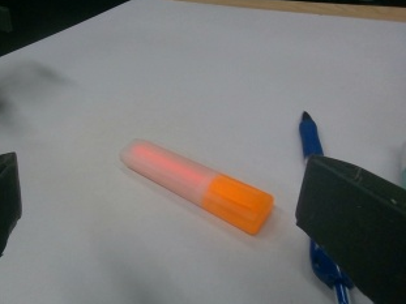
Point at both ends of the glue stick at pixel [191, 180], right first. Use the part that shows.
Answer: [267, 217] and [123, 147]
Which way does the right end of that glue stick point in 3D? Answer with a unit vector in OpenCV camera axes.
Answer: [0.81, 0.33, -0.48]
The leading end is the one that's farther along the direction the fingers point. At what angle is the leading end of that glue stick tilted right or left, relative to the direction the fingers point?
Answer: left by 42 deg
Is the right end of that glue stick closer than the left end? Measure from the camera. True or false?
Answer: true
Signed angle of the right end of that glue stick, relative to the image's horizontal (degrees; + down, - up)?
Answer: 26
